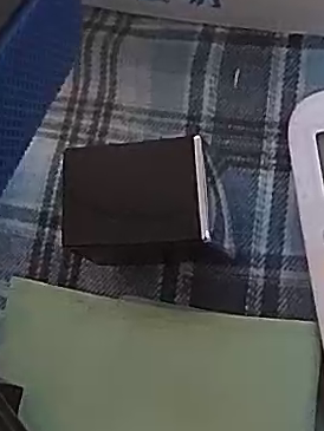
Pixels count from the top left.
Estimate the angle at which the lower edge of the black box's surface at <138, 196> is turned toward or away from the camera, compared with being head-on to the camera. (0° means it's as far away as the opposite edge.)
toward the camera by 18 deg
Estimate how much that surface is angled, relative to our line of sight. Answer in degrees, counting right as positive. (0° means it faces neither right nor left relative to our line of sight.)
-22
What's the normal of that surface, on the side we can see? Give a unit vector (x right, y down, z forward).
[-0.34, -0.26, -0.90]
